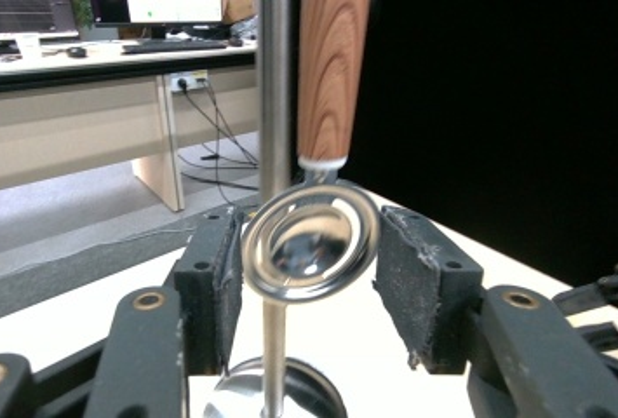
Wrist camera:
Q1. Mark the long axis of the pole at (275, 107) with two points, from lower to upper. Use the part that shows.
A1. (274, 201) and (275, 0)

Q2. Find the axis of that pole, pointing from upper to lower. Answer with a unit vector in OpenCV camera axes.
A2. [-0.05, 0.87, 0.48]

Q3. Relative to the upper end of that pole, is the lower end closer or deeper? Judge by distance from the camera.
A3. Deeper

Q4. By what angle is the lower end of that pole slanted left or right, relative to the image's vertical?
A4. 0 degrees

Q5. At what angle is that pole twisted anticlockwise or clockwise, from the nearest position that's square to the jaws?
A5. 1 degree clockwise

